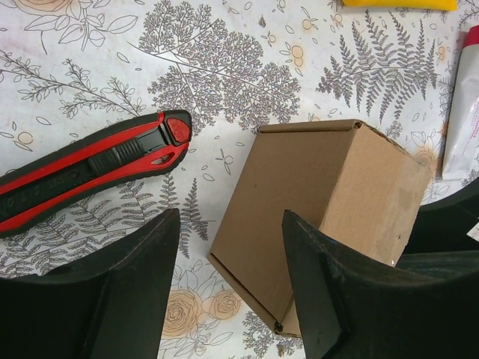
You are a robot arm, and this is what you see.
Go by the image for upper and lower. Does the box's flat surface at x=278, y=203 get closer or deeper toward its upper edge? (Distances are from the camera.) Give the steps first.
Normal (right, down, forward): x=-0.83, y=-0.35, z=-0.43
Result: deeper
